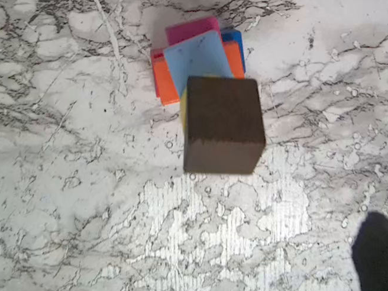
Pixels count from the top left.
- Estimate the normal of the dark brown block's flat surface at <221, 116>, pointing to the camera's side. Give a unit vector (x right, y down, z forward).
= (0.12, -0.41, -0.91)
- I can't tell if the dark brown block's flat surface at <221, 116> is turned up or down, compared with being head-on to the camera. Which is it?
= up
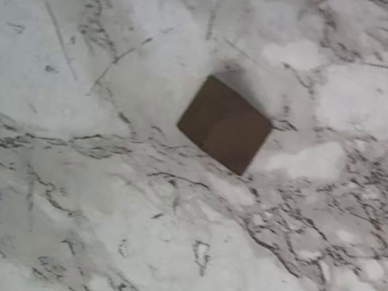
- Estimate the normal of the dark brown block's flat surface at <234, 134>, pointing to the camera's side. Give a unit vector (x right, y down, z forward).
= (0.40, 0.38, -0.84)
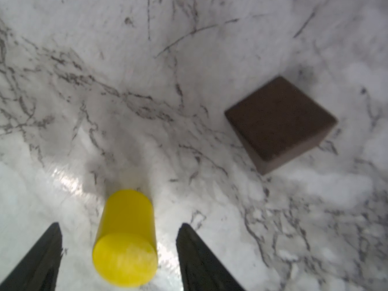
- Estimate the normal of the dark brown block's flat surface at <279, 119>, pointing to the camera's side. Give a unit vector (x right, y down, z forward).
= (-0.18, -0.29, -0.94)
